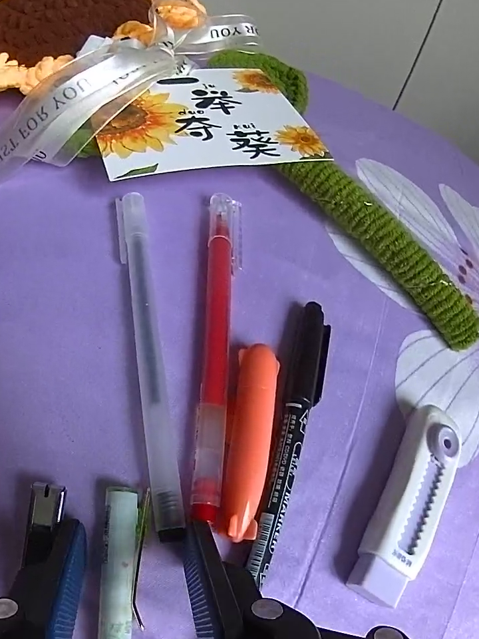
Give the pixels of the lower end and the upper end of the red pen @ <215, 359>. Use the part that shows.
<201, 524> and <221, 195>

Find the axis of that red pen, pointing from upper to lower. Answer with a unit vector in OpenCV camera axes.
[-0.03, 0.83, -0.55]

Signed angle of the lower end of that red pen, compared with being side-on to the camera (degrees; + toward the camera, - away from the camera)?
33

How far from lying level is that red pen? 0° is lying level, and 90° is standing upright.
0°

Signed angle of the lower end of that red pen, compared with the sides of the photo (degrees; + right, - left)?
-4

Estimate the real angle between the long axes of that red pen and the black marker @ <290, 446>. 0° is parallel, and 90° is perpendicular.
13°

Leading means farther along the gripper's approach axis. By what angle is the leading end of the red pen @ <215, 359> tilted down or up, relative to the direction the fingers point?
57° up

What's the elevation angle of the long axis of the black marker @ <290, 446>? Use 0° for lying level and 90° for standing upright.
2°

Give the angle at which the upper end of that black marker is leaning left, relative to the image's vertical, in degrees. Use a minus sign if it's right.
-14

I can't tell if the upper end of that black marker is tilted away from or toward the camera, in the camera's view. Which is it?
away from the camera

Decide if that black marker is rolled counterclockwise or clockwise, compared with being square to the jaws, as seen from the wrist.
clockwise

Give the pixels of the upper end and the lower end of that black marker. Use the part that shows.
<318, 302> and <248, 586>

